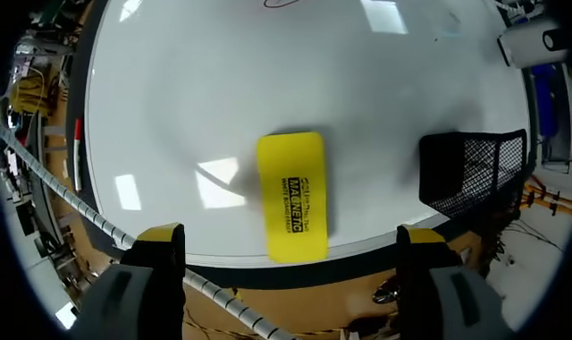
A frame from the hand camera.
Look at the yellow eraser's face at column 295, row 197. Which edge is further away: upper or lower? Lower
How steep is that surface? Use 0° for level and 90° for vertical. 1 deg
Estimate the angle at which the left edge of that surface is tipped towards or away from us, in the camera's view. 1 deg away
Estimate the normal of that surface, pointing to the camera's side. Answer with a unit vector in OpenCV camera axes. [-0.06, 0.18, -0.98]
